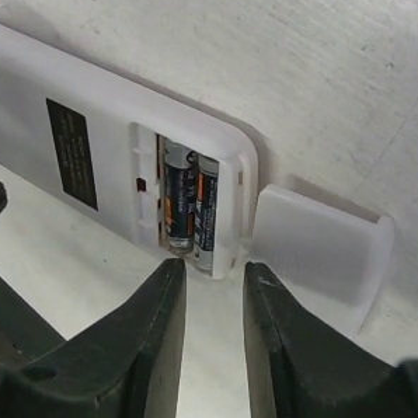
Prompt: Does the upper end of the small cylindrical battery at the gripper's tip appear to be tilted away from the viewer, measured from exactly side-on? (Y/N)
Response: N

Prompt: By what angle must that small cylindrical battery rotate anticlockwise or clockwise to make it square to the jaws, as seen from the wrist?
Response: turn it 3 deg anticlockwise

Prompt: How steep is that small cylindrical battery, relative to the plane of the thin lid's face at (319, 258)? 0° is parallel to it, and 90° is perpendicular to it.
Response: 0 deg

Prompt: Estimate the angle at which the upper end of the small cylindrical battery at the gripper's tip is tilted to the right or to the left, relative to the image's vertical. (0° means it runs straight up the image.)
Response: 3 deg right

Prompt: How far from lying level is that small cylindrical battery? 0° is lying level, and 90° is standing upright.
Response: 1 deg

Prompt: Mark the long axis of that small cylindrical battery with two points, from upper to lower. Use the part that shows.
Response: (208, 155) and (203, 269)

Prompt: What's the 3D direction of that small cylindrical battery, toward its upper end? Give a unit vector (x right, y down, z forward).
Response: x=0.04, y=-0.77, z=-0.64

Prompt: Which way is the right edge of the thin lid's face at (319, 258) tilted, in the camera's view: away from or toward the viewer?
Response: toward

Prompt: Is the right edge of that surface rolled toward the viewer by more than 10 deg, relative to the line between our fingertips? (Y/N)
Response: Y

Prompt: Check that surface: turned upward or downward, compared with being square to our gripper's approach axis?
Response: up

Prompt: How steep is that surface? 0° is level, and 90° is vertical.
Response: 2 deg

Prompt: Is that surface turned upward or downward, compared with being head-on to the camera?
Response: down

